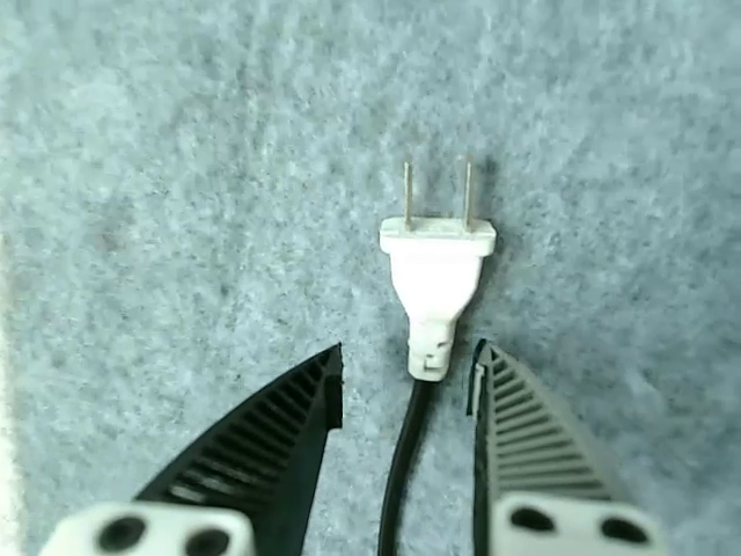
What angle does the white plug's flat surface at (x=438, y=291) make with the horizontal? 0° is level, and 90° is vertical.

5 degrees

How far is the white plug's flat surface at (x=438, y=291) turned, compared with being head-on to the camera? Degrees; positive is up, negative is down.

-28

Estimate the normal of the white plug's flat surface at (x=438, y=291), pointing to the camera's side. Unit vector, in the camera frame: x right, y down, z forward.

[-0.12, 0.45, -0.88]

